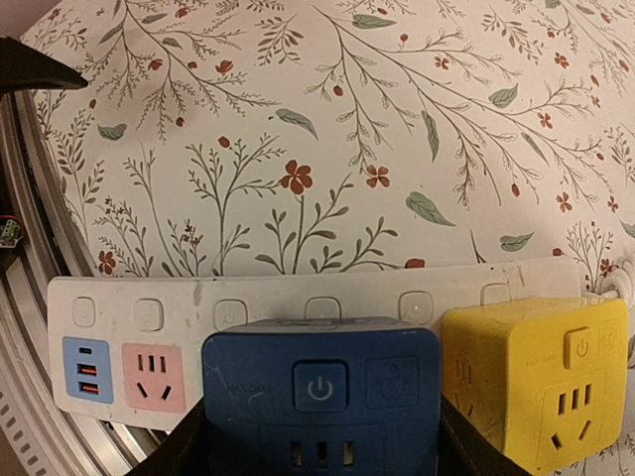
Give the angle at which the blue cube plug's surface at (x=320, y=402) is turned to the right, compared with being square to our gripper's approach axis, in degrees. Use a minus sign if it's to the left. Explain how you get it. Normal (right, down, forward): [-0.03, -0.19, -0.98]
Fingers: [0.00, -0.42, 0.91]
Result: -2
